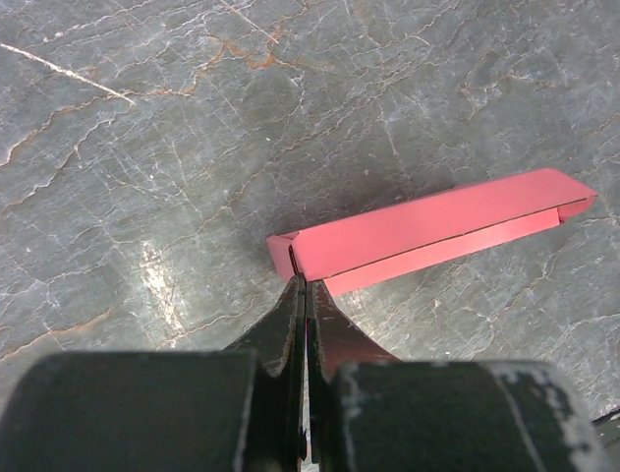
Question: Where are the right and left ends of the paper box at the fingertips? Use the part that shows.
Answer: x=593, y=184 and x=275, y=272

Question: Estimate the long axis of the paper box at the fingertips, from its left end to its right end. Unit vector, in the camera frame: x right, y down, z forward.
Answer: [0.95, -0.25, 0.16]

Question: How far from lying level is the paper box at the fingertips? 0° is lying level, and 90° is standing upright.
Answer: 1°

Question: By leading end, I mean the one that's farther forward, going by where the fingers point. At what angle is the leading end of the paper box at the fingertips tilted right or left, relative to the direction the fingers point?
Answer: 73° right

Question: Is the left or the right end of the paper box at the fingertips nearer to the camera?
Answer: left

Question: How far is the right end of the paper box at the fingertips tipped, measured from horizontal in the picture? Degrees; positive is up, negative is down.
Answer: 16

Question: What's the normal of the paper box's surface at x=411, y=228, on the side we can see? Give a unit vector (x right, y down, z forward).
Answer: [-0.02, -0.58, -0.82]

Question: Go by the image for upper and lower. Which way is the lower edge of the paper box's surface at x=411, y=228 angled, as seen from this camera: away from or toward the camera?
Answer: toward

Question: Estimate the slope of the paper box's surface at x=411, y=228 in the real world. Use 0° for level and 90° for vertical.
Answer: 39°

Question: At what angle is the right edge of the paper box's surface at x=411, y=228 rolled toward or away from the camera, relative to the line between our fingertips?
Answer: 1° toward

